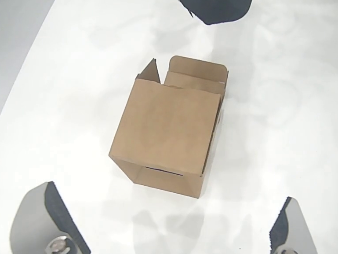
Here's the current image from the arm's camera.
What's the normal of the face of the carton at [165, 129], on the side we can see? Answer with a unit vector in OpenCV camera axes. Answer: (-0.08, -0.50, -0.86)
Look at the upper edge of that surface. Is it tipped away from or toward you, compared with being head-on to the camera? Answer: away
